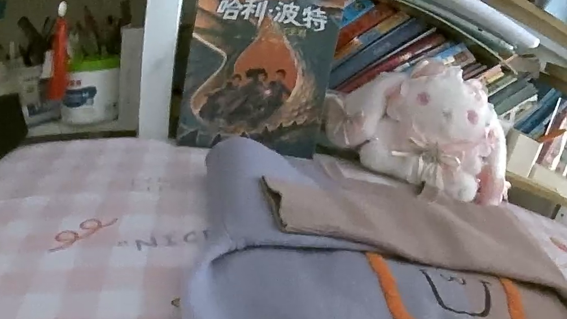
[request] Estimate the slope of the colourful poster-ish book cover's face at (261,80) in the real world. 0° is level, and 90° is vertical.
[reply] 76°
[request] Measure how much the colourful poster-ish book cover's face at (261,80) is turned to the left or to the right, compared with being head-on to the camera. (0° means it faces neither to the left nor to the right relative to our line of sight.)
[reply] 5° left
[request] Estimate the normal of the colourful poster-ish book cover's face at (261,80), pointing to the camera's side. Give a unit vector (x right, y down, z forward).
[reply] (-0.04, 0.09, -0.99)
